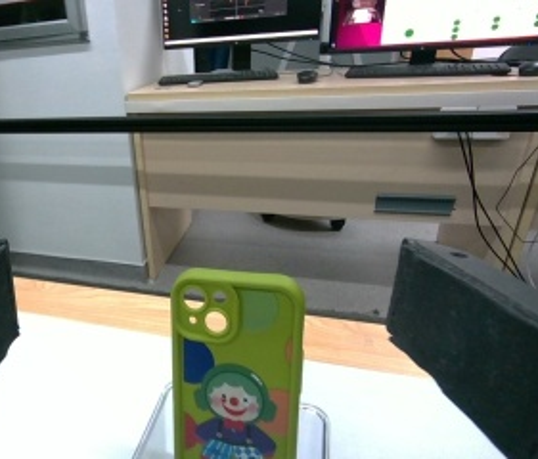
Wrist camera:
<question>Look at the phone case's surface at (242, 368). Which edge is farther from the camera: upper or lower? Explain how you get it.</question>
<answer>Normal (right, down, forward): x=-0.10, y=0.23, z=-0.97
Result: lower</answer>
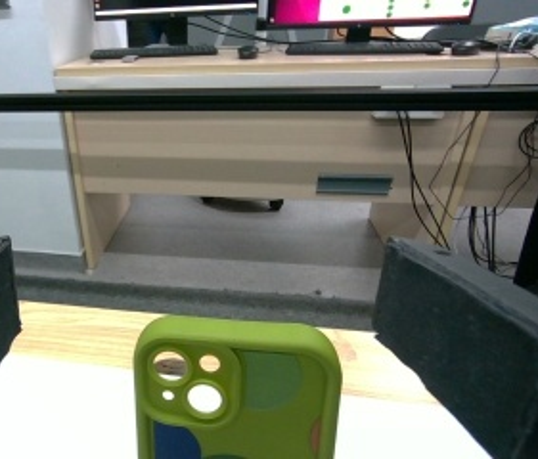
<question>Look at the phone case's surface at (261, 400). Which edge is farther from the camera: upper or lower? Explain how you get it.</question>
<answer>Normal (right, down, forward): x=0.08, y=0.26, z=-0.96
Result: lower</answer>
